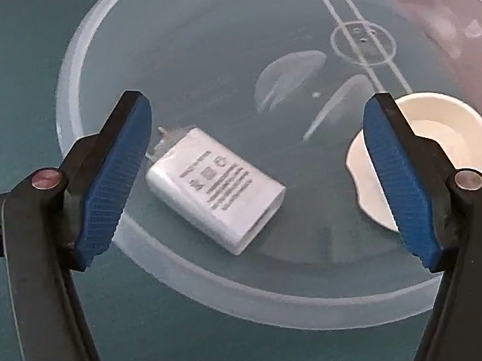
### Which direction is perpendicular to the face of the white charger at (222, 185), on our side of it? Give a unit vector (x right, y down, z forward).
x=0.00, y=-0.43, z=-0.90

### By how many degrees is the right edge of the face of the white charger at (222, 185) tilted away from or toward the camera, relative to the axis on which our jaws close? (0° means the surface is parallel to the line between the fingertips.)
away by 1°

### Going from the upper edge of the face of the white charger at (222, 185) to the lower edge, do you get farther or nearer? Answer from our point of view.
nearer

